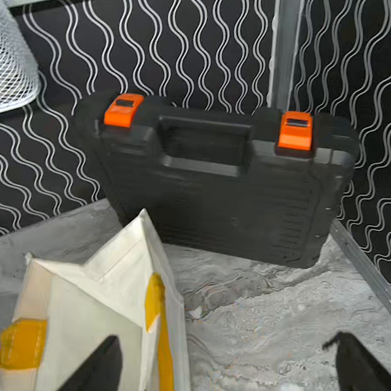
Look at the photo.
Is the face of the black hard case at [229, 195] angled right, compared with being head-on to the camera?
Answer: No.
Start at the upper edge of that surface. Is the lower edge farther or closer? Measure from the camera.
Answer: Farther.
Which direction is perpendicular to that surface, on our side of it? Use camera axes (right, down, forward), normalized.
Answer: x=-0.27, y=0.75, z=-0.60
